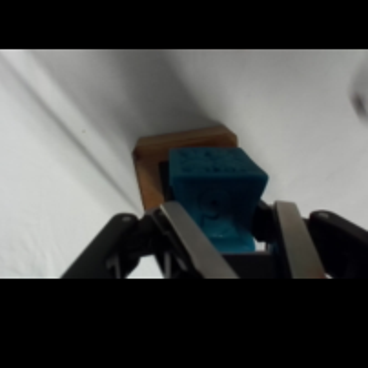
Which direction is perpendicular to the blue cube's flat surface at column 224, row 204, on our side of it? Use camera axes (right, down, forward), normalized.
(0.04, 0.34, -0.94)

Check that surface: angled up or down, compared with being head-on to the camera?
Down

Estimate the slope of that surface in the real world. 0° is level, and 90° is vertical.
5°

